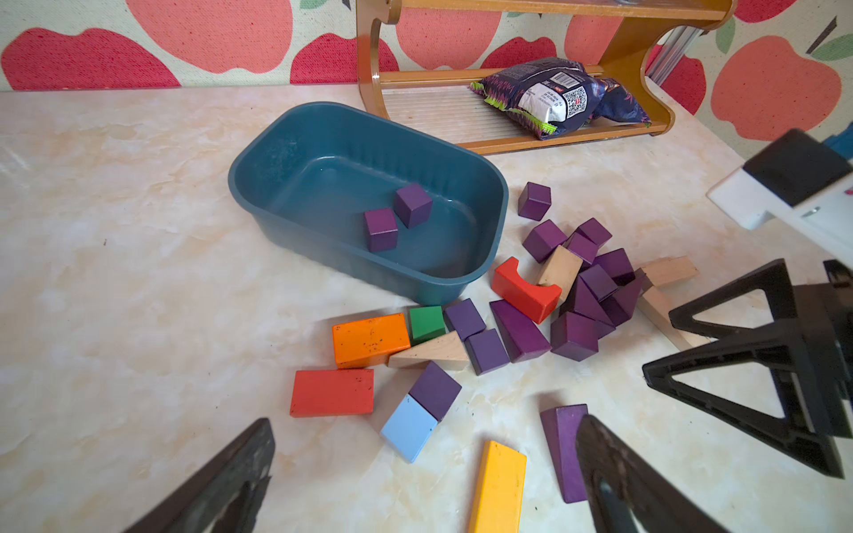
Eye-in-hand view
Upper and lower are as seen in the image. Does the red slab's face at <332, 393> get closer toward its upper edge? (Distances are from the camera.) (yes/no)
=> No.
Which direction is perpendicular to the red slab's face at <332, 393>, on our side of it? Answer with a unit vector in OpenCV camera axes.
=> (0.17, -0.51, -0.85)
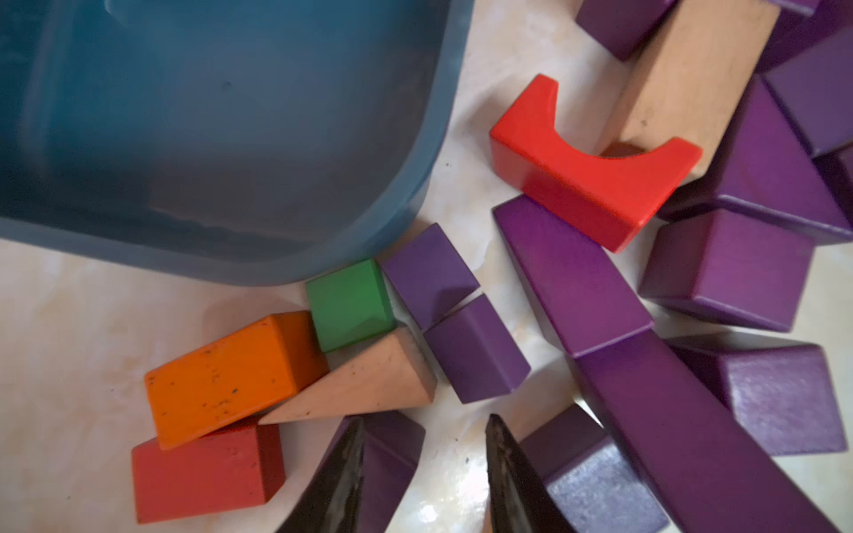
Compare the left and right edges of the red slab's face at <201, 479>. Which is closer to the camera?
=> Right.
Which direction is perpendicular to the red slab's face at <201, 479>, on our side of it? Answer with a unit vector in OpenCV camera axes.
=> (-0.10, -0.02, -0.99)
